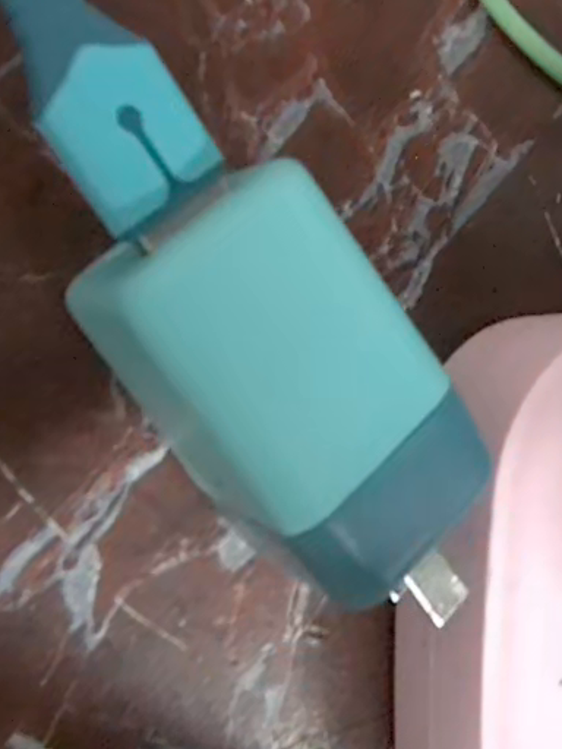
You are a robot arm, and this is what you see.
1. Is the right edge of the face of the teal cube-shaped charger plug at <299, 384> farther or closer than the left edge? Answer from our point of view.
Farther
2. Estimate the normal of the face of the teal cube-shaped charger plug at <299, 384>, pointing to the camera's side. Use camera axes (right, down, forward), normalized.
(0.34, 0.05, -0.94)
